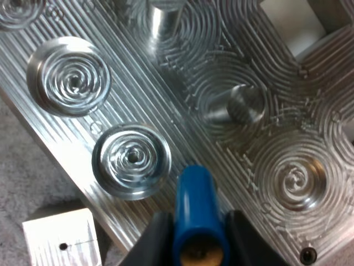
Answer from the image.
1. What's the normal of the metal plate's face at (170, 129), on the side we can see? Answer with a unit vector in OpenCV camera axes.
[0.10, 0.02, -0.99]
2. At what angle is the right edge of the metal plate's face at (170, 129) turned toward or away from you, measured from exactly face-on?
5° away.
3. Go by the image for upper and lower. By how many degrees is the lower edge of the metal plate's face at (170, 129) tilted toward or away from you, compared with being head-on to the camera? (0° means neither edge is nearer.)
1° away.
